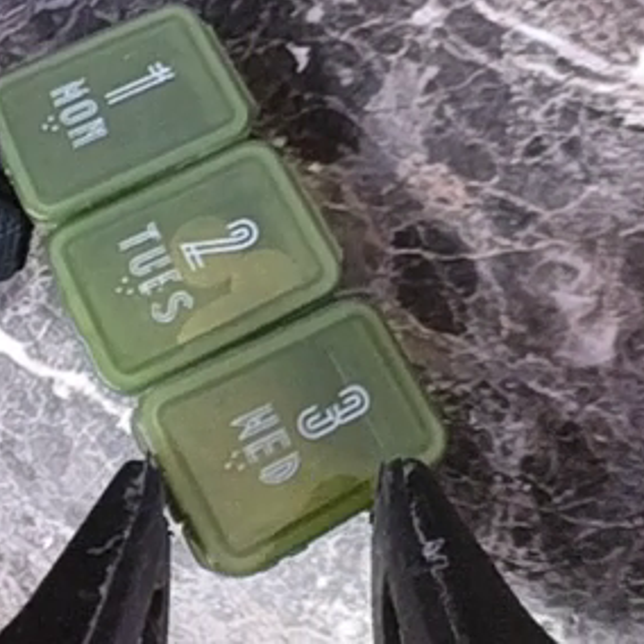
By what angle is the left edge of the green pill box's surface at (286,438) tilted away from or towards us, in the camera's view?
6° towards us.

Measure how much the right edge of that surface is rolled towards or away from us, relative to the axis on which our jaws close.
6° away from us.

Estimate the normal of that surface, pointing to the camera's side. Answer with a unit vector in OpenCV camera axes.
(0.15, -0.18, -0.97)

